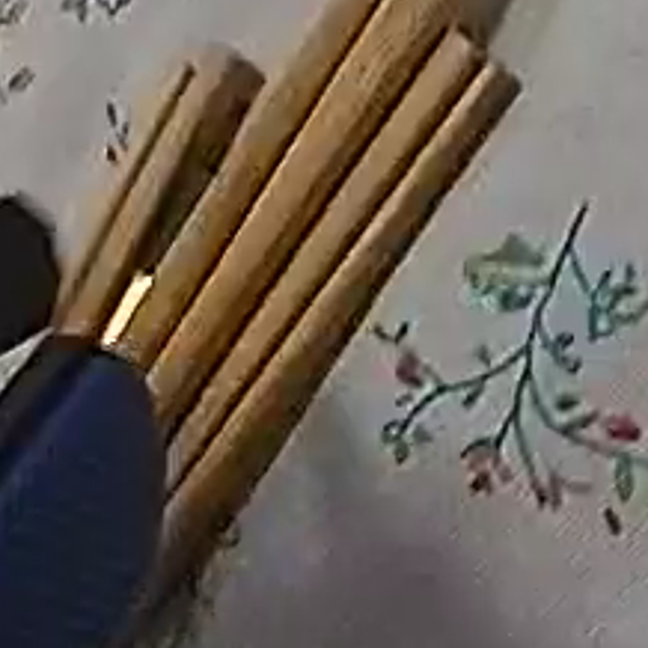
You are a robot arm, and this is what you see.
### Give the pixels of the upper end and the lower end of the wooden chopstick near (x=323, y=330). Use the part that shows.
(x=504, y=69) and (x=147, y=592)

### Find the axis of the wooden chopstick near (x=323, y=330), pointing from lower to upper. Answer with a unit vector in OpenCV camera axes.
[0.55, -0.80, -0.24]

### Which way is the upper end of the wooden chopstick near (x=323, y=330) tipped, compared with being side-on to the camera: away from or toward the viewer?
toward the viewer

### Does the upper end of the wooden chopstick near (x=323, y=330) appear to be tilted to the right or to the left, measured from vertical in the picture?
to the right

